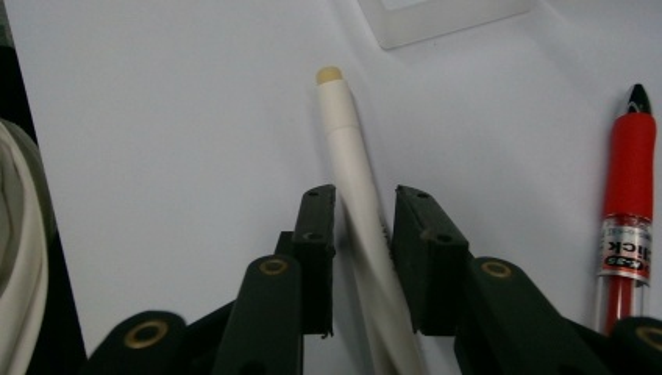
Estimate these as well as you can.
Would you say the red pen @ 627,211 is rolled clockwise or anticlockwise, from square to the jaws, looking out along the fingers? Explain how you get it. Ends: upper 637,84; lower 619,337
Axis, lower to upper (right, down, forward): [0.34, -0.89, 0.31]
Fingers: [-0.01, -0.31, 0.95]
Result: Clockwise.
